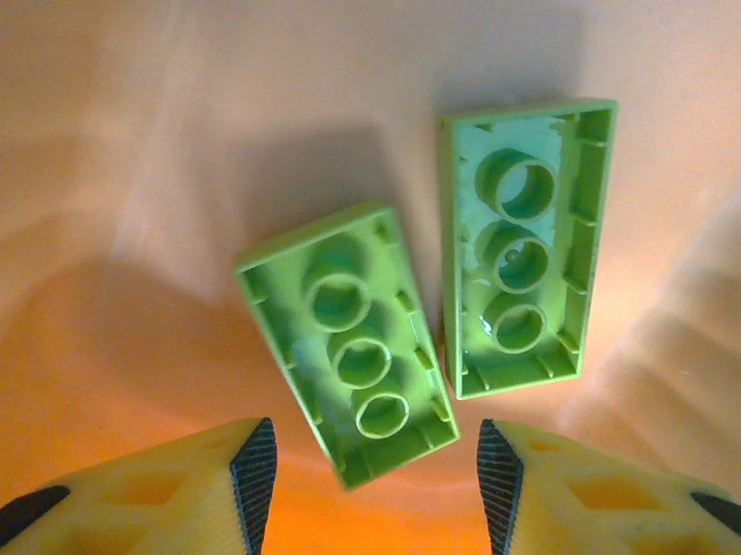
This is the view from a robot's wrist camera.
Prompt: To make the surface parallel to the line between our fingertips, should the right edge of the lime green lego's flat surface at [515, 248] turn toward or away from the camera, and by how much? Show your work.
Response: Normal (right, down, forward): x=0.11, y=0.40, z=-0.91
Line between the fingertips: x=1.00, y=0.00, z=-0.02
Result: Turn it 7° toward the camera

